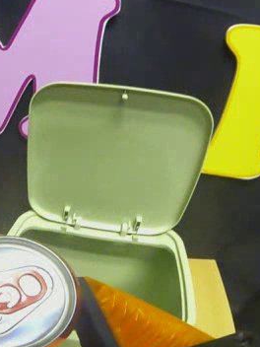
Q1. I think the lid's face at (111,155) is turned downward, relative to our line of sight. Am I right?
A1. Yes

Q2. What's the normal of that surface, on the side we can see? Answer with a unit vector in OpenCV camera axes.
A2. (-0.02, 0.49, -0.87)

